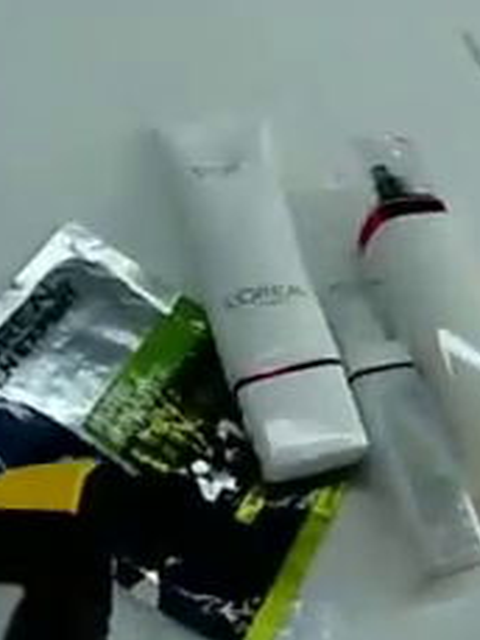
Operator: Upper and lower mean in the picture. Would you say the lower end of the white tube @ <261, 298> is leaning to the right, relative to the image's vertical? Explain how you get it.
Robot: Ends: lower <319, 477>; upper <214, 115>
Result: yes
